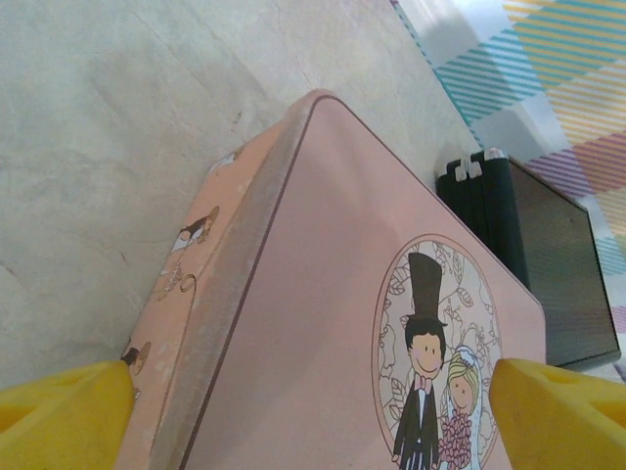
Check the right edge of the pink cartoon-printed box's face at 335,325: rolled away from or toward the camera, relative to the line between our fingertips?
Away

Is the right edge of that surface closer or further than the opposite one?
Further

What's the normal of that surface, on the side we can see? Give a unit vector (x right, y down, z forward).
(0.66, -0.18, -0.73)

